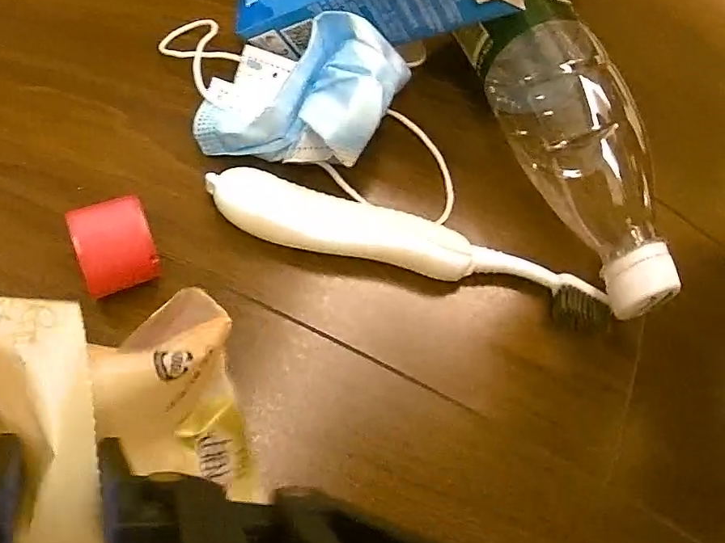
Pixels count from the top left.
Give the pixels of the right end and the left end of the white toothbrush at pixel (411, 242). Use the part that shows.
(611, 303) and (201, 193)
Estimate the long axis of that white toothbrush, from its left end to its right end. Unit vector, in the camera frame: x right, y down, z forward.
(0.96, 0.23, 0.14)
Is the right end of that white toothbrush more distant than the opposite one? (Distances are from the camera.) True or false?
True.
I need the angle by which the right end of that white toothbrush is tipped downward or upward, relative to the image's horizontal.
15 degrees down.
